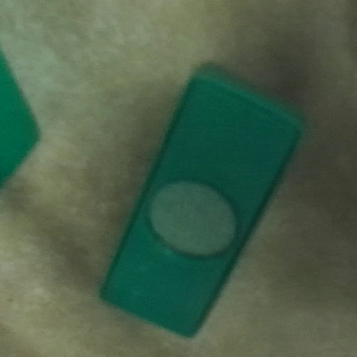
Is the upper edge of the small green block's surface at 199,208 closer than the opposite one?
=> Yes
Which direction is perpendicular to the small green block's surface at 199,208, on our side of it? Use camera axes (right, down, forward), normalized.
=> (-0.19, 0.43, -0.88)
